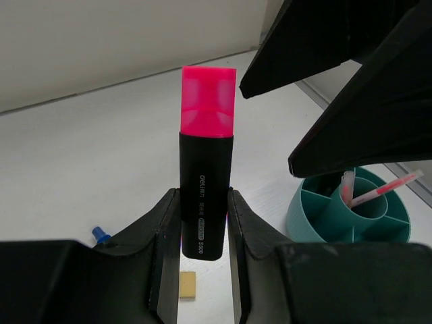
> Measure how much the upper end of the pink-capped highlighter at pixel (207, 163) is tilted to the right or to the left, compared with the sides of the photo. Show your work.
Ends: upper (214, 67); lower (199, 259)
Result: 5° to the right.
